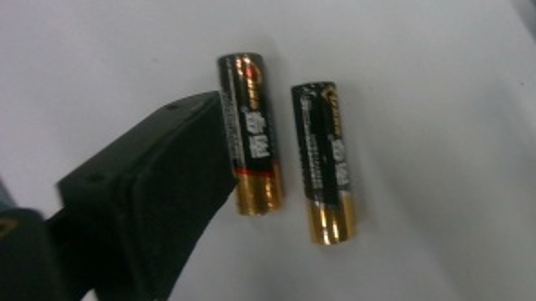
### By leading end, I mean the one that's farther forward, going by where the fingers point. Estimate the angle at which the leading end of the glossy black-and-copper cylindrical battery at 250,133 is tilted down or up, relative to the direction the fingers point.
up by 71°

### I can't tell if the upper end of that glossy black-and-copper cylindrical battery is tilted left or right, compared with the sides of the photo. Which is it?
left

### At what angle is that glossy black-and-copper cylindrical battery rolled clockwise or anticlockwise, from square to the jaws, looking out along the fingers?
anticlockwise by 11°

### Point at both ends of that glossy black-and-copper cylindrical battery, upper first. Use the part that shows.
236,53 and 265,213

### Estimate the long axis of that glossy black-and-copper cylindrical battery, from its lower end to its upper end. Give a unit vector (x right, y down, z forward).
x=-0.18, y=-0.98, z=-0.02

